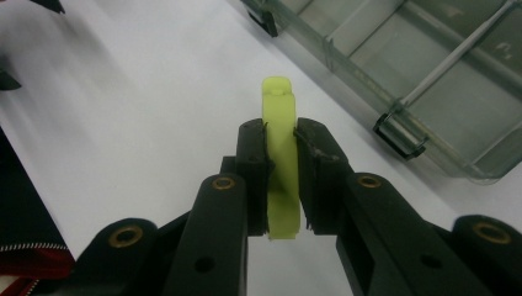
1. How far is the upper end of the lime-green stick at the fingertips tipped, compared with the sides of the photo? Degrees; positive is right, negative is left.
-3
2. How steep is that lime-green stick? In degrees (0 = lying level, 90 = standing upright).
2 deg.
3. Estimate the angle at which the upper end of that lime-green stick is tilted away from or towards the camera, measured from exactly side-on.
Away from the camera by 5 deg.
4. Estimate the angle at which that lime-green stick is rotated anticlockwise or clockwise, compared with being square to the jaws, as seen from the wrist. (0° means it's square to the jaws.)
Anticlockwise by 2 deg.
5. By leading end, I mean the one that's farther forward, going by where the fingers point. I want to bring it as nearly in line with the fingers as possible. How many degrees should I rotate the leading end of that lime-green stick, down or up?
Turn it down by 66 deg.
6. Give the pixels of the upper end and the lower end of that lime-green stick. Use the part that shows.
(279, 76) and (286, 238)
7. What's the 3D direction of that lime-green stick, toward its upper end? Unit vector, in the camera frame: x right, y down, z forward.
[-0.03, -0.99, 0.11]
